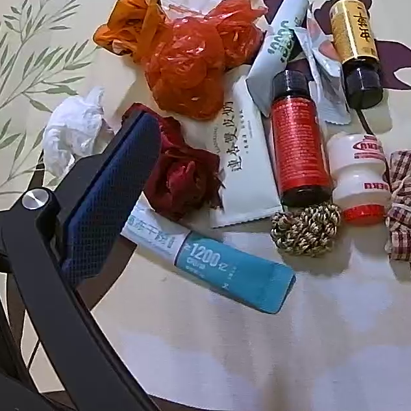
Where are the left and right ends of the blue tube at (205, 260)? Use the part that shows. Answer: (129, 216) and (286, 296)
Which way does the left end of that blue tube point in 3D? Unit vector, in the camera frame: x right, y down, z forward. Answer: (-0.86, -0.43, 0.28)
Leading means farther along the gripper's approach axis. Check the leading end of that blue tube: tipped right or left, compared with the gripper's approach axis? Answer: Left
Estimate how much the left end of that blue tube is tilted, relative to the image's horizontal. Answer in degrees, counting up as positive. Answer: 27
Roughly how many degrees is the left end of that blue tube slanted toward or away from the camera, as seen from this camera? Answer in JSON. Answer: {"direction": "away", "degrees": 13}
